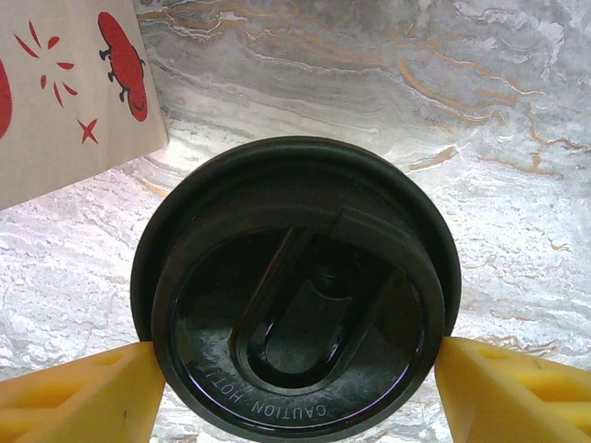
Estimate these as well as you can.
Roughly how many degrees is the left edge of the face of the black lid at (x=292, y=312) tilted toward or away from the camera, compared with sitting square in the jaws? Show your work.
Normal (right, down, forward): (0.01, 0.40, -0.92)
Line between the fingertips: (1.00, -0.02, -0.01)
Result: 0°

